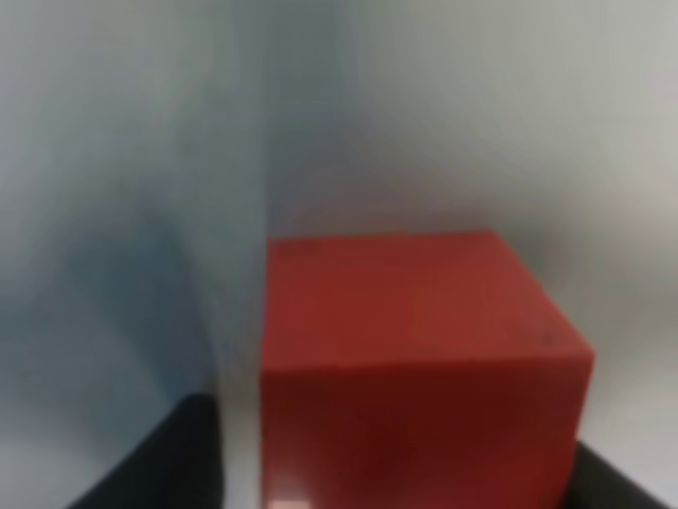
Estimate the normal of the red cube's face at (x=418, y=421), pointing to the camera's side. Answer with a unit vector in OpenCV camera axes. [0.08, 0.36, -0.93]
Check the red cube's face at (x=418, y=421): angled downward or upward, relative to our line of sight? down
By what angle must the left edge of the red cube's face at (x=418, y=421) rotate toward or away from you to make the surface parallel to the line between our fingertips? turn it 5° away from me
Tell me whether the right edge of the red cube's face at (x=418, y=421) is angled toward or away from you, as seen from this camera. away
